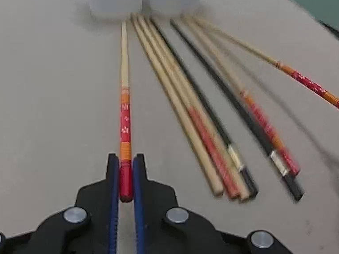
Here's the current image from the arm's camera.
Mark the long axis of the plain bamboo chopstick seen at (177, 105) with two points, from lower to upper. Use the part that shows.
(220, 194) and (130, 18)
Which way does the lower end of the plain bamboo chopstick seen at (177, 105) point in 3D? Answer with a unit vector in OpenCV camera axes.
[0.33, 0.75, -0.58]
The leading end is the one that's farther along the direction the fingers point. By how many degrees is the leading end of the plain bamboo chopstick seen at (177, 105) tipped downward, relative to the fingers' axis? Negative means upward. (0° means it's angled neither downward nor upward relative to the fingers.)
-29
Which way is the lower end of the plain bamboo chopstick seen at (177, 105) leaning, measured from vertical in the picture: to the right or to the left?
to the right
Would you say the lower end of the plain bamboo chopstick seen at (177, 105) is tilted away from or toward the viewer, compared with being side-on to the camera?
toward the viewer
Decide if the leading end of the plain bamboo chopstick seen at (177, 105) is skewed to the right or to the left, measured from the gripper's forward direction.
to the left
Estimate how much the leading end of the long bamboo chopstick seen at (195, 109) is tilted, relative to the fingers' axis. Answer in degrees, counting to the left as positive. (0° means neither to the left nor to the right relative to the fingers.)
14
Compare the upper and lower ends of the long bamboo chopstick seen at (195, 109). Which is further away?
the upper end
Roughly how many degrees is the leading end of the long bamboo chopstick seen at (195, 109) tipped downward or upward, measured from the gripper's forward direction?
28 degrees upward
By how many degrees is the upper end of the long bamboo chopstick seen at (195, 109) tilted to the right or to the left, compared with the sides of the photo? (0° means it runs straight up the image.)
29 degrees to the left
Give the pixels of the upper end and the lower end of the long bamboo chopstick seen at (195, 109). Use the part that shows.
(142, 19) and (242, 201)
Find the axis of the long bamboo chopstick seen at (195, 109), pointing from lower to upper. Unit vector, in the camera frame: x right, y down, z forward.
[-0.33, -0.74, 0.58]
